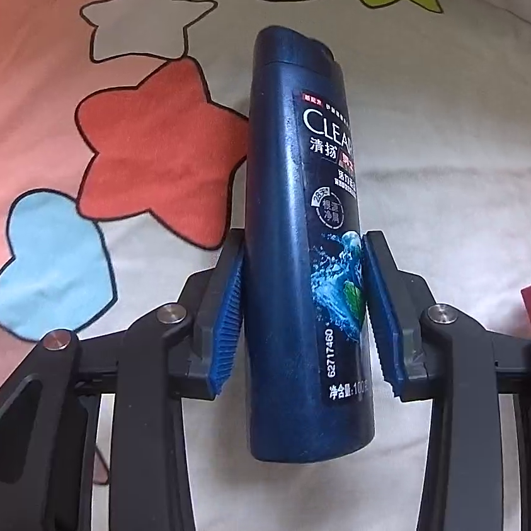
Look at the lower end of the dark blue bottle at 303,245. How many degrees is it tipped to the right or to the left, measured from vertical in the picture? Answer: 2 degrees right
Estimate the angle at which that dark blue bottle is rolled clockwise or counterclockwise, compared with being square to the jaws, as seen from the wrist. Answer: 3 degrees CCW
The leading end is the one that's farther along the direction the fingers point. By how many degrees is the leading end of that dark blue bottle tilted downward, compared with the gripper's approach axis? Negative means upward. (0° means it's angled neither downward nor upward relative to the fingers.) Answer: -48
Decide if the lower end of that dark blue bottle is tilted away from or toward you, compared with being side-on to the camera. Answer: toward
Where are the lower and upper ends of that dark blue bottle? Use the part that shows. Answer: 312,462 and 296,25
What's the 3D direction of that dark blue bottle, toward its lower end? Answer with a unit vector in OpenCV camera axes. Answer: [0.01, 0.99, -0.15]
